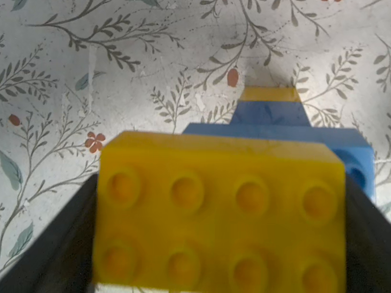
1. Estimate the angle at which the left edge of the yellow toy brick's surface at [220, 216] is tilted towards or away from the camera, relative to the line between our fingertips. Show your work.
Normal (right, down, forward): x=-0.12, y=0.25, z=-0.96
Line between the fingertips: x=1.00, y=0.01, z=-0.05
Result: away from the camera by 4 degrees
